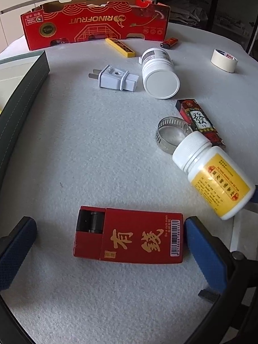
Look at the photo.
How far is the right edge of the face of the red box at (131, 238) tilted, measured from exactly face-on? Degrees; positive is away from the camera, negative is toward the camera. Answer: 6
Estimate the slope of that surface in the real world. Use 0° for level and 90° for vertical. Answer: 1°
